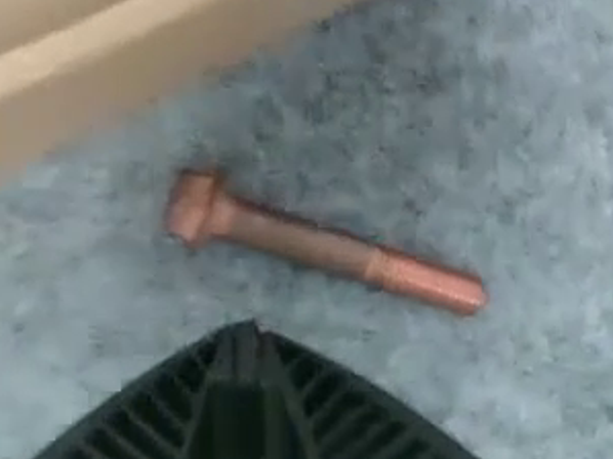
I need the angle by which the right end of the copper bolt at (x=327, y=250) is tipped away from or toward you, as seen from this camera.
16 degrees away from me
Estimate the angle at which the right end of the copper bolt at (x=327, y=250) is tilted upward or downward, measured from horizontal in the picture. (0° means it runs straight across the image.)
18 degrees downward
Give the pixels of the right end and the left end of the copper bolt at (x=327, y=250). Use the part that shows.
(x=487, y=301) and (x=169, y=199)
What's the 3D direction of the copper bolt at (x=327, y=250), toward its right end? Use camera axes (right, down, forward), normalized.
x=0.92, y=0.30, z=0.24
